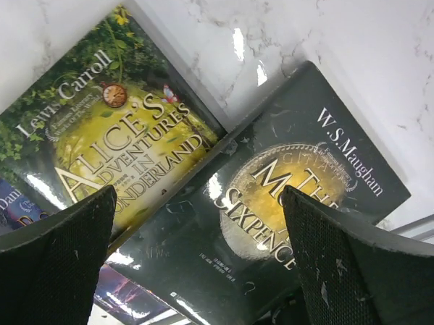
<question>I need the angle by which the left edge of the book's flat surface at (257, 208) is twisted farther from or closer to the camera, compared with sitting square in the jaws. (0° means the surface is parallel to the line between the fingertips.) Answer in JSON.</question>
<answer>{"direction": "closer", "degrees": 6}</answer>
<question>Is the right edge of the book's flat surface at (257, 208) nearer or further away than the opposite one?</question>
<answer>further away</answer>
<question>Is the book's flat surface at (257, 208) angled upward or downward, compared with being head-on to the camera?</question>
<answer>down</answer>
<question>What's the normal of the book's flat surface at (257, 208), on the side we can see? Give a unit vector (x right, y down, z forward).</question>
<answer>[0.16, 0.35, -0.92]</answer>
